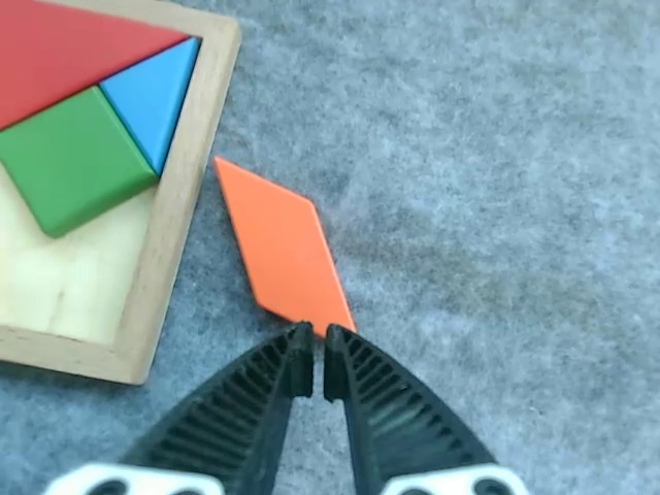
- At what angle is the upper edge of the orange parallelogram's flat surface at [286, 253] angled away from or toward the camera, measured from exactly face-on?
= away from the camera by 8°
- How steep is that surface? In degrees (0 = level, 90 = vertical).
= 5°
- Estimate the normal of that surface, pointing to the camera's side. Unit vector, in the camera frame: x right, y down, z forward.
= x=0.06, y=-0.15, z=-0.99
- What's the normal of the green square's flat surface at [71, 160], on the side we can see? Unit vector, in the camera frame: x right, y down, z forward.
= x=0.06, y=-0.22, z=-0.97
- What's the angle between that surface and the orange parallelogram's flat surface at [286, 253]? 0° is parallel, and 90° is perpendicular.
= 4°
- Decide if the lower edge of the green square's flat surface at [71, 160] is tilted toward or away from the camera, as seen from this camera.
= toward the camera
